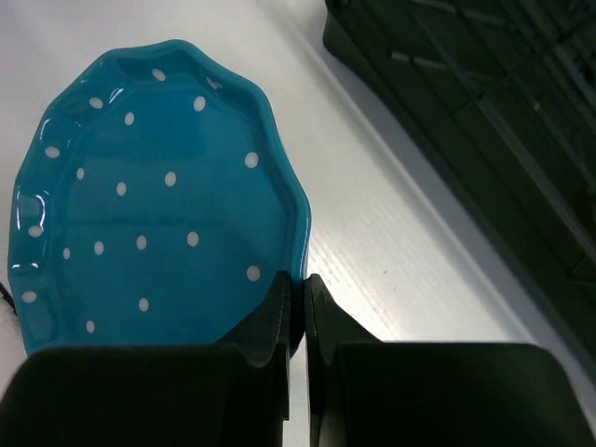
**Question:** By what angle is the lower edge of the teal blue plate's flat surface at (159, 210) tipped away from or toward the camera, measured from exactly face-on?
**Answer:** 6° toward

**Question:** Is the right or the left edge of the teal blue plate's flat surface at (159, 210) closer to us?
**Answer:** right

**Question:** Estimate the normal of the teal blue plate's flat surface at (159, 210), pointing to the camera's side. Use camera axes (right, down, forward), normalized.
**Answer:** x=-0.41, y=-0.05, z=-0.91

